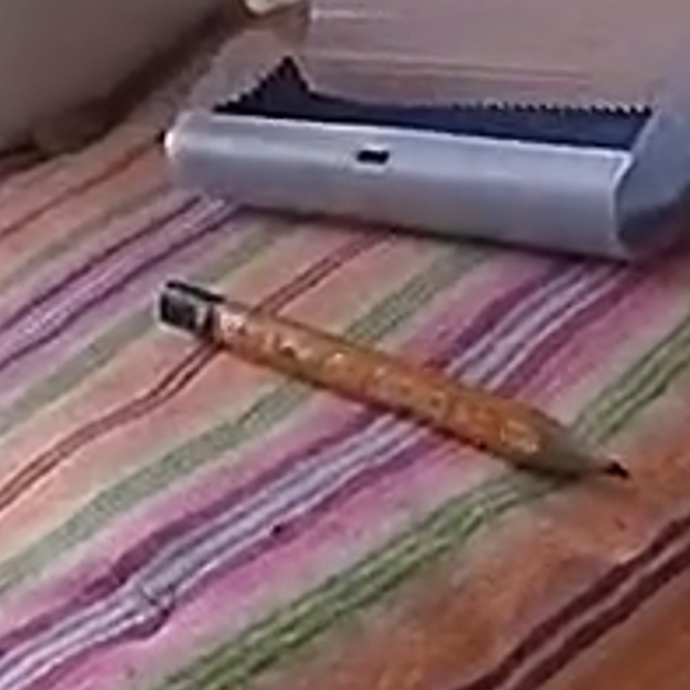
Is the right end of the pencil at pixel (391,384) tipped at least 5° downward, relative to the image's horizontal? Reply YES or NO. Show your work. Ends: right (620,473); left (157,302)
Result: YES
